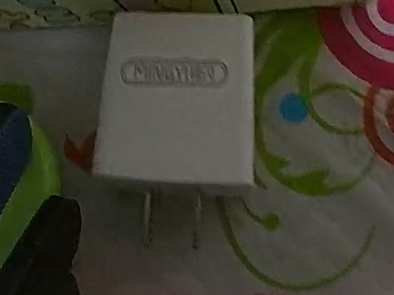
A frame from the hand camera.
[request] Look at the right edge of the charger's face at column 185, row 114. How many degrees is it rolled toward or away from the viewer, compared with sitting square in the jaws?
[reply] toward by 3 deg
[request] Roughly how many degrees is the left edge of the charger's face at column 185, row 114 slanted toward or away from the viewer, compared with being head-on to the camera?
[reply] away by 6 deg
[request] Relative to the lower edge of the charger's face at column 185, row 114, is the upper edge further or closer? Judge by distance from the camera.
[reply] further
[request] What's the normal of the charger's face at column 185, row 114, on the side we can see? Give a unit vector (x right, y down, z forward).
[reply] [-0.08, -0.20, -0.98]
